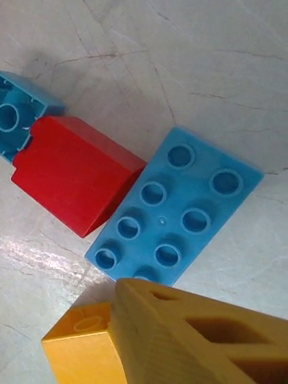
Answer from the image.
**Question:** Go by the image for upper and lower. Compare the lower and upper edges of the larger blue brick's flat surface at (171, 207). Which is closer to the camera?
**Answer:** Upper

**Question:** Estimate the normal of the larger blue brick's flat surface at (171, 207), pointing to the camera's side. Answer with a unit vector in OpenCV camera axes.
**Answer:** x=-0.20, y=0.16, z=-0.97

